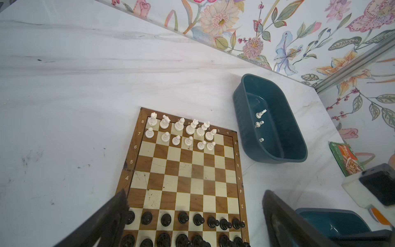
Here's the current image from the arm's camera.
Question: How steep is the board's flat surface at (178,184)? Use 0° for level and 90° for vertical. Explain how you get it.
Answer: Normal (right, down, forward): [0.37, -0.47, -0.80]
Up: [0.37, -0.46, -0.81]
Result: 0°

